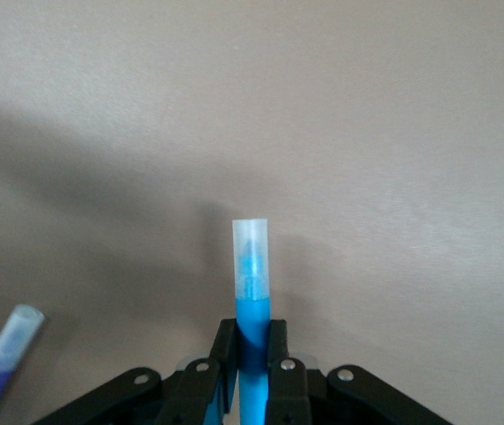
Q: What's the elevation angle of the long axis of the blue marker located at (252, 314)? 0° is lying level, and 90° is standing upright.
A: 2°.
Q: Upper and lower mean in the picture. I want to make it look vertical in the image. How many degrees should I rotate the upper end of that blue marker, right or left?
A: Turn it right by 2°.
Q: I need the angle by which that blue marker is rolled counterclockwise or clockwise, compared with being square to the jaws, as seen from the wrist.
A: Counterclockwise by 1°.
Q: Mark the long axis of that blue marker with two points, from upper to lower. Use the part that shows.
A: (250, 219) and (255, 424)
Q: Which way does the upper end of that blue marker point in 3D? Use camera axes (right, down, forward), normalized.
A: (-0.03, -1.00, 0.02)
